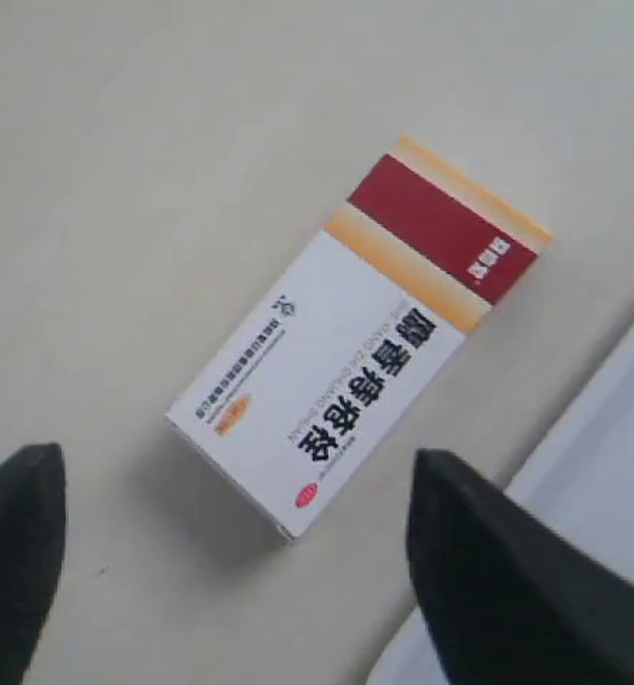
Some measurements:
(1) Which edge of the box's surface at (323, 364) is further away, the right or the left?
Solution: The left edge
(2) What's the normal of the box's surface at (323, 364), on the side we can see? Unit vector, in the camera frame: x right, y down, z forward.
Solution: x=-0.16, y=-0.15, z=-0.98
